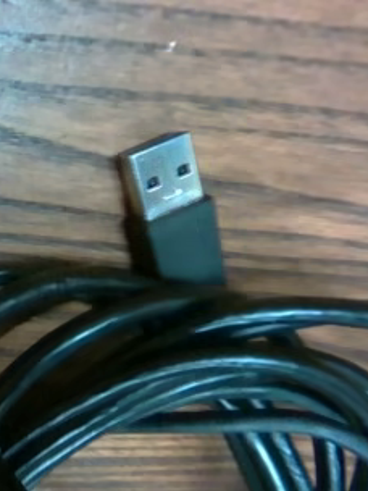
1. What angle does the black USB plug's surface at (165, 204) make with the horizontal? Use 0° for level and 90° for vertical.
3 degrees
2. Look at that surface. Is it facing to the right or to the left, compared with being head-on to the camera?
To the right
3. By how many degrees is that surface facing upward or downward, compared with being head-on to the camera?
8 degrees downward
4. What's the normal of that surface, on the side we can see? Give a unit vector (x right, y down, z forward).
(0.57, 0.18, -0.80)
